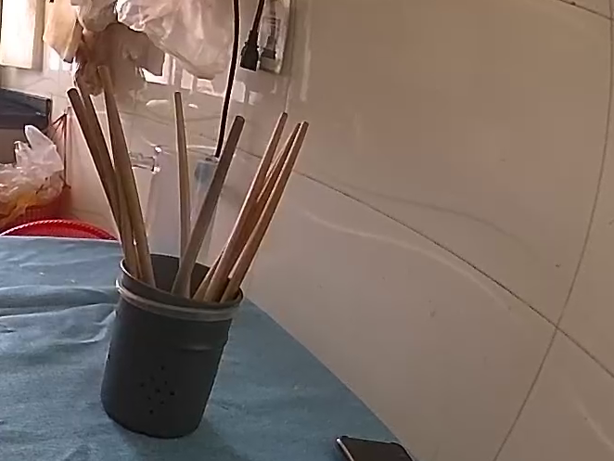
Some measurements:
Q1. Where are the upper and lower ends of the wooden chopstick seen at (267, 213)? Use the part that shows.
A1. (304, 121) and (225, 303)

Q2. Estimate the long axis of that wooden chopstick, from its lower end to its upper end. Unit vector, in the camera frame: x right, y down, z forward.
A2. x=0.42, y=-0.86, z=0.29

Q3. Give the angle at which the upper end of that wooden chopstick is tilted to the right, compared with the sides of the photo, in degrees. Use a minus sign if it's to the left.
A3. 23

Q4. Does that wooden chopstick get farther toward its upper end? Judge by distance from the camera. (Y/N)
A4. Y

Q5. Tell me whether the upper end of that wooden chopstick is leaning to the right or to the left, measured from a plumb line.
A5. to the right

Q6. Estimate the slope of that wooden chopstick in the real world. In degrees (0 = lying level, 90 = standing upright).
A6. 63 degrees

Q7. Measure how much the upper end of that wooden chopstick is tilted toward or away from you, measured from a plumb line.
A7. away from me by 25 degrees

